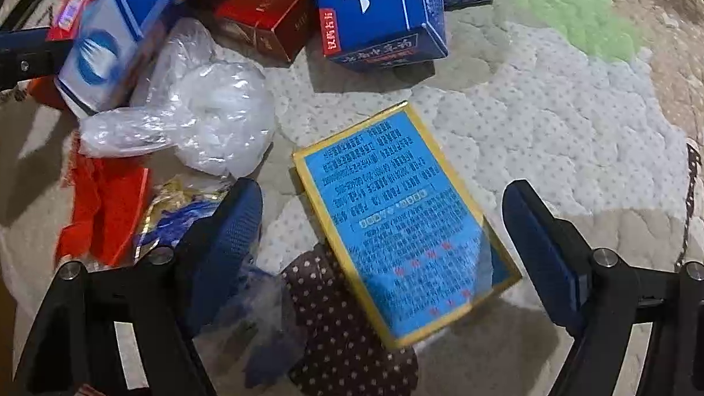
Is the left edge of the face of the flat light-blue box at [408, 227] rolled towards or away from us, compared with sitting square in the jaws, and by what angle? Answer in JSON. {"direction": "away", "degrees": 4}
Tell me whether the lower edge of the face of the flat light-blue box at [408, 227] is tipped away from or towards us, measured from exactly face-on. towards
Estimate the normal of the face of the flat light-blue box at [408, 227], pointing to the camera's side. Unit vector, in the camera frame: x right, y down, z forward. x=-0.15, y=-0.29, z=-0.95
